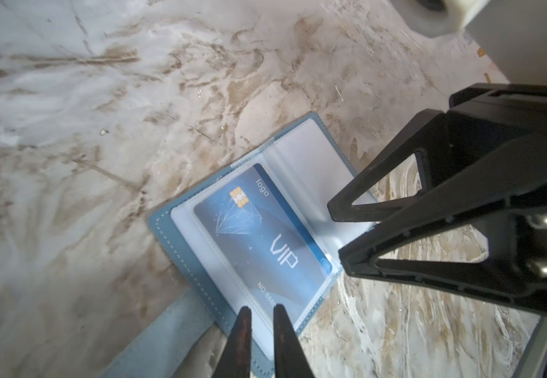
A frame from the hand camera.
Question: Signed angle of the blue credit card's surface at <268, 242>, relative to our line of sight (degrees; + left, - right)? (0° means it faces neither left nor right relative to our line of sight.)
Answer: -25

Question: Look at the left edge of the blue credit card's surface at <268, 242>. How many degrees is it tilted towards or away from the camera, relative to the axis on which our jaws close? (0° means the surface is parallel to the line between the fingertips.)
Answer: 23° towards

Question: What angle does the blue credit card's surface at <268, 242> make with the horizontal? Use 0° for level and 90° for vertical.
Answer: 2°

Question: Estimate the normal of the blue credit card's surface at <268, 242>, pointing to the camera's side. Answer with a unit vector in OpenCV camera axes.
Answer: [0.44, -0.34, -0.83]

